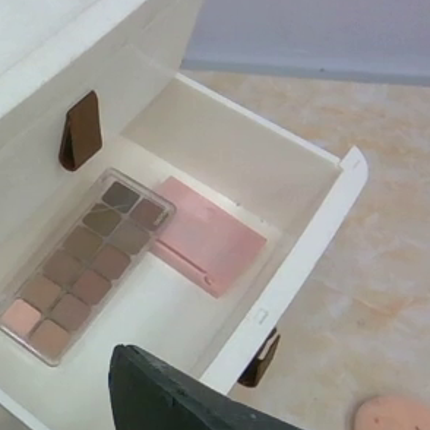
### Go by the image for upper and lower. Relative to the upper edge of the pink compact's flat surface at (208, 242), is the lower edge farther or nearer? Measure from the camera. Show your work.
Normal (right, down, forward): [0.33, -0.54, -0.77]
Result: Nearer

